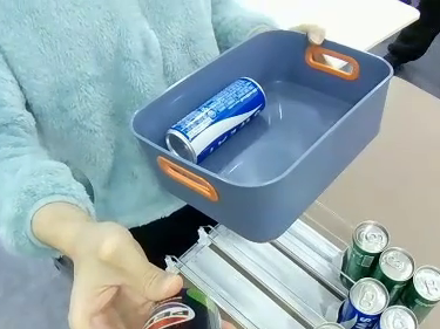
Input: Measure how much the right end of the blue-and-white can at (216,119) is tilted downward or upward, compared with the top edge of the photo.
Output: 39 deg upward
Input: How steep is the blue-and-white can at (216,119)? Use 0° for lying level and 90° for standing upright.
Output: 1 deg
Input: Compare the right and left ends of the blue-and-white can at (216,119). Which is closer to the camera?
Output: The left end
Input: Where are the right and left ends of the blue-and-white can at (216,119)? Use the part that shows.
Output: (259,85) and (173,154)
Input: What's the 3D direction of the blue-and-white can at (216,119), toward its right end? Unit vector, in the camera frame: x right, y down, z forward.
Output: [0.67, -0.60, 0.43]
